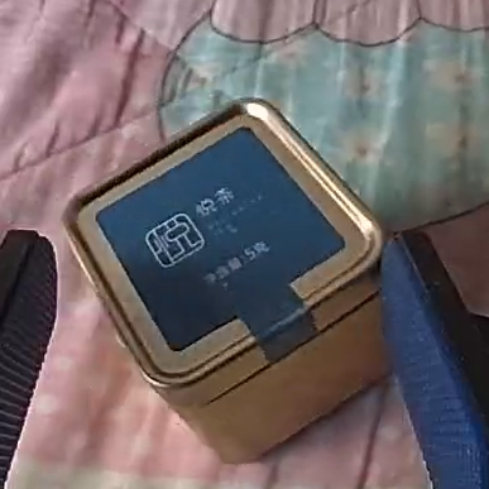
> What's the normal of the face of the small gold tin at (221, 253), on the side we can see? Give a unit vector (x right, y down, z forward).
[-0.13, -0.42, -0.90]
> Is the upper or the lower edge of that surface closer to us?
the lower edge
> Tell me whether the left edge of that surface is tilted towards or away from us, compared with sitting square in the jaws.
away from us
